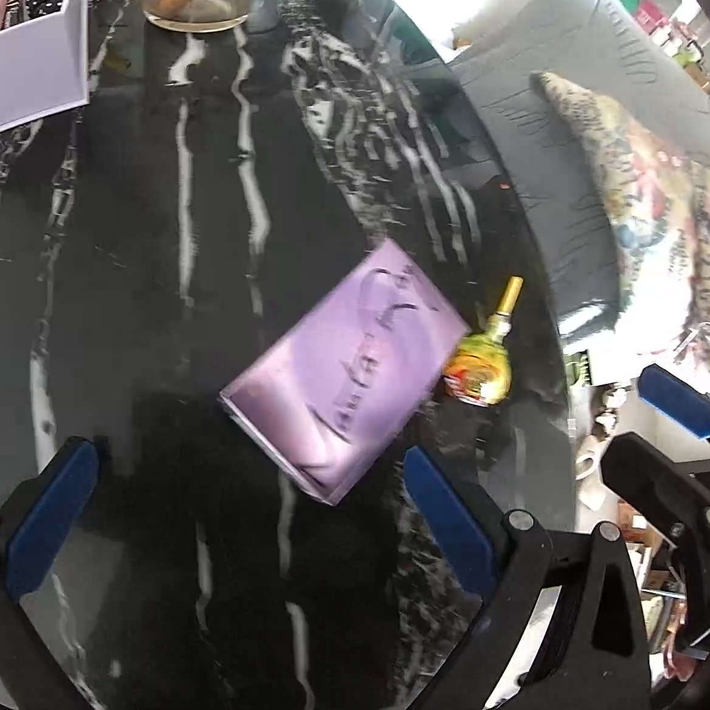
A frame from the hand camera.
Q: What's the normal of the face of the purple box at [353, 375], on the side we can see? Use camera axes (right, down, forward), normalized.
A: (0.43, -0.17, -0.89)
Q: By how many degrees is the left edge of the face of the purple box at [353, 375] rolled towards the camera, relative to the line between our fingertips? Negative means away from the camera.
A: 8
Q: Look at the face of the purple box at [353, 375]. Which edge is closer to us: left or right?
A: the left edge
